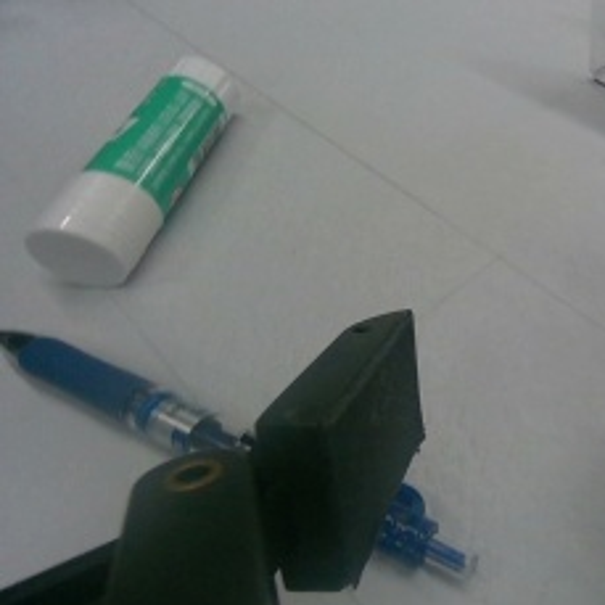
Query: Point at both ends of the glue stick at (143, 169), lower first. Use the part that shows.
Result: (62, 279) and (218, 67)
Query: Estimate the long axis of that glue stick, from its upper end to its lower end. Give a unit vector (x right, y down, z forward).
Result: (-0.28, 0.78, -0.56)
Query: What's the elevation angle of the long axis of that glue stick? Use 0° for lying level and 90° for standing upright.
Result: 0 degrees.
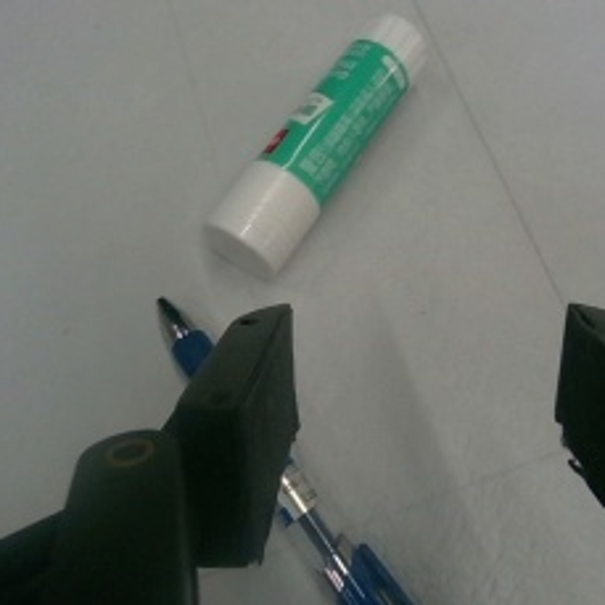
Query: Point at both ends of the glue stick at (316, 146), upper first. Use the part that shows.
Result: (409, 24) and (230, 260)
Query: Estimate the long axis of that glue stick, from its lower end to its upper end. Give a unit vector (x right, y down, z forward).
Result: (0.55, -0.80, 0.25)
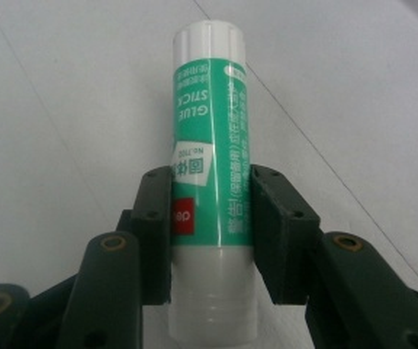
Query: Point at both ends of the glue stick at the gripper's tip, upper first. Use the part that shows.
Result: (209, 20) and (214, 347)
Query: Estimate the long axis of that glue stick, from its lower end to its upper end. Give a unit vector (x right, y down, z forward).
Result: (-0.01, -0.98, 0.20)
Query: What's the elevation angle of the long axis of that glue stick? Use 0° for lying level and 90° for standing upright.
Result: 4 degrees.
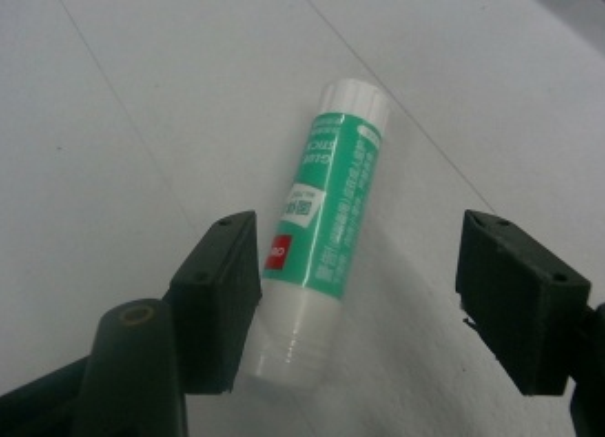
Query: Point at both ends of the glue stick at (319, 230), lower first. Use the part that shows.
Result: (280, 384) and (358, 80)
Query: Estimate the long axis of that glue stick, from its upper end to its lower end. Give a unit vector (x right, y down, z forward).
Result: (-0.25, 0.92, -0.29)
